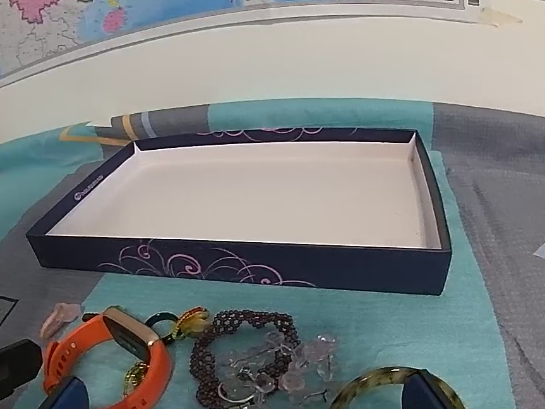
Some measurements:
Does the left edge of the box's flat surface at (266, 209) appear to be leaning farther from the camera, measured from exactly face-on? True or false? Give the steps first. Normal (right, down, forward): (-0.11, -0.85, -0.51)
Result: True
